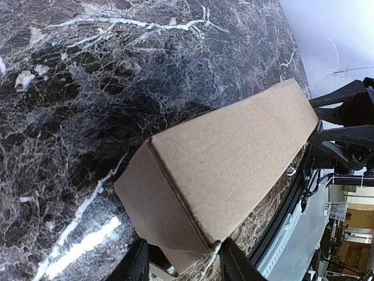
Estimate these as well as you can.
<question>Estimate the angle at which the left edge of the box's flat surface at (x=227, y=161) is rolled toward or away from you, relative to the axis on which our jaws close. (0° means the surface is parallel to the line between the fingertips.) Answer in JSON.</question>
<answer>{"direction": "toward", "degrees": 30}</answer>
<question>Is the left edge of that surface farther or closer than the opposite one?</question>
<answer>closer</answer>
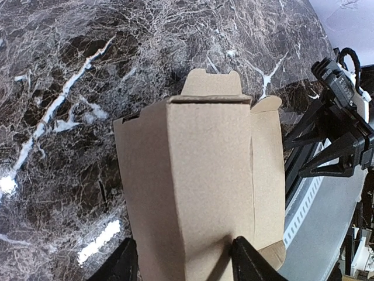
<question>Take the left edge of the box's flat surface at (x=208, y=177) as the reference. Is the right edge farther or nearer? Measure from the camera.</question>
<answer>farther</answer>
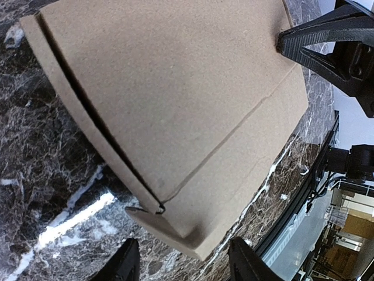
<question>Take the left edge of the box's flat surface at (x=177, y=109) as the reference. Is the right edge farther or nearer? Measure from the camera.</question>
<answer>farther</answer>
